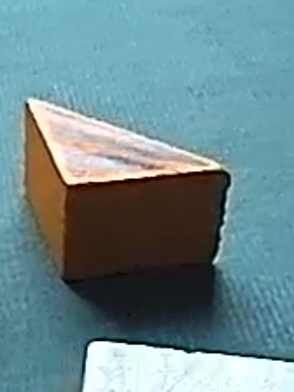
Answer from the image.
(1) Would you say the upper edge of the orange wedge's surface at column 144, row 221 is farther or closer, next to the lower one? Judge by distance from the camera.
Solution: closer
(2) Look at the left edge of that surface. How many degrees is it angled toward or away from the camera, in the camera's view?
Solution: toward by 20°
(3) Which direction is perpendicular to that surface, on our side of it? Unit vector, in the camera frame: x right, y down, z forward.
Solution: (0.28, 0.55, -0.79)
